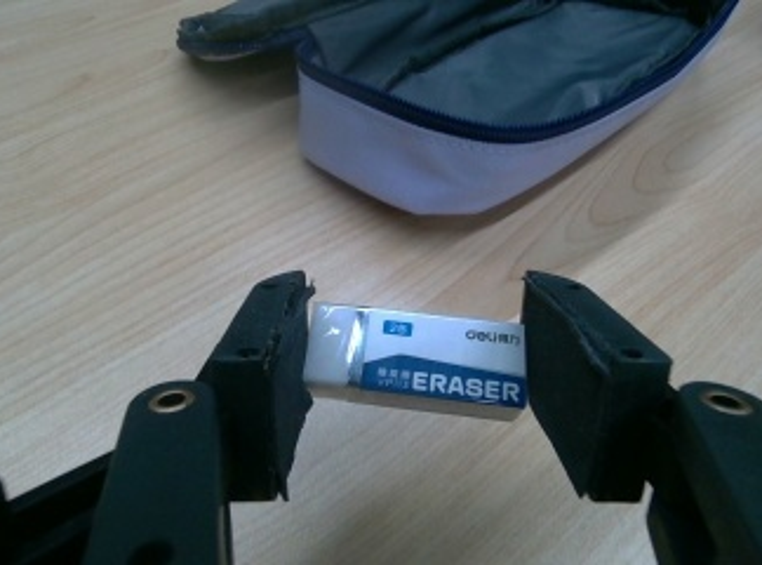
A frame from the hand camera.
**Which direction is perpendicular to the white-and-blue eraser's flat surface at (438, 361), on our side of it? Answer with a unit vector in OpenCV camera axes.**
[0.04, -0.42, -0.91]

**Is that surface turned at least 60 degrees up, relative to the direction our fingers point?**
no

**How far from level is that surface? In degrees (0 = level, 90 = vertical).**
13 degrees

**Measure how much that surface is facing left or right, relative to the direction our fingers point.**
right by 1 degree

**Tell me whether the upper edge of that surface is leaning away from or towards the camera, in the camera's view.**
away from the camera

